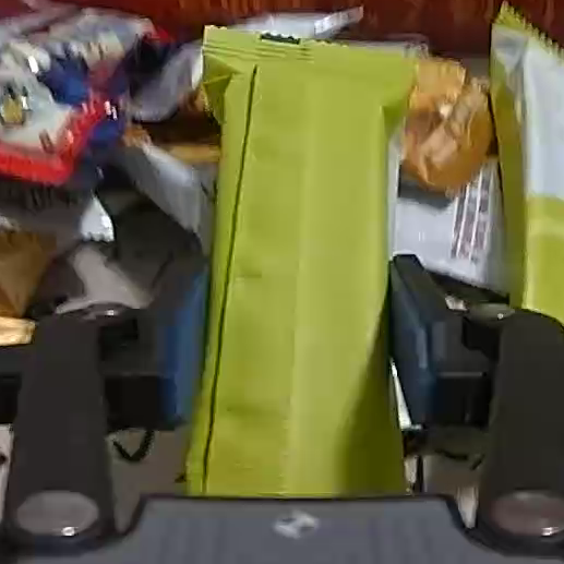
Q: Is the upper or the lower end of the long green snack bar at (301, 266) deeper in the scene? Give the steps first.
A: Ends: lower (286, 499); upper (315, 32)
Axis, upper to lower (right, down, forward): [-0.07, 0.87, -0.48]
Result: upper
